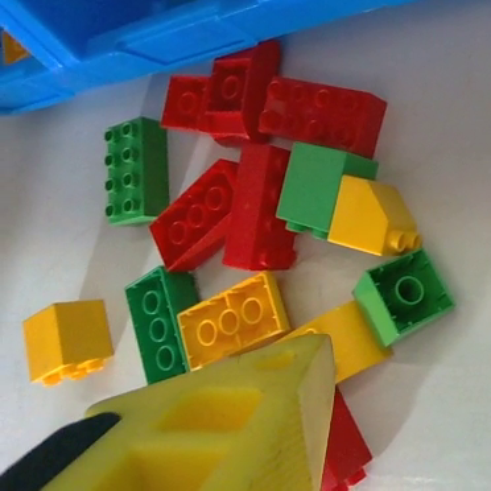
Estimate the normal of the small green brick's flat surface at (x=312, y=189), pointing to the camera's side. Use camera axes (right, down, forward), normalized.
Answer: (-0.67, -0.04, -0.74)
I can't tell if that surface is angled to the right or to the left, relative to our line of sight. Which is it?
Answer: left
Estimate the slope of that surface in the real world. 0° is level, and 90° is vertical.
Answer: 1°
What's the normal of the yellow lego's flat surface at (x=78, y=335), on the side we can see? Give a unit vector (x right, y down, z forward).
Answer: (0.69, -0.40, -0.61)
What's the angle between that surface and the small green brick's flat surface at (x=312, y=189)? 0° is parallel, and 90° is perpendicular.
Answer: 90°
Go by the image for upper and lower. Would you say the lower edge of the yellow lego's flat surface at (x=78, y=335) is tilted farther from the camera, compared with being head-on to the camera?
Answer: no
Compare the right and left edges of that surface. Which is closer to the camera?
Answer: left
